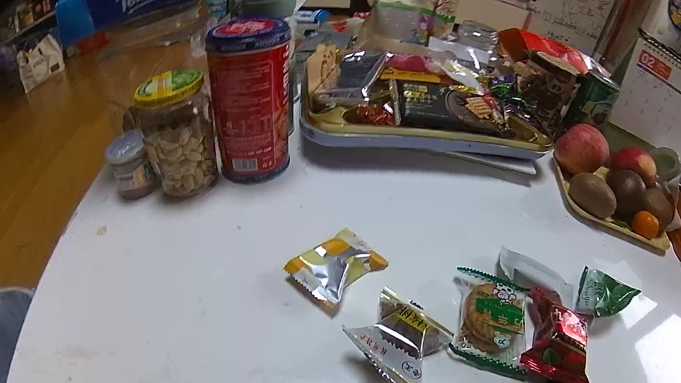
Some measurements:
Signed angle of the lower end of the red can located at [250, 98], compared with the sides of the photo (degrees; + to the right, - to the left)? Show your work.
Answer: Ends: lower [259, 182]; upper [246, 15]
Result: 4
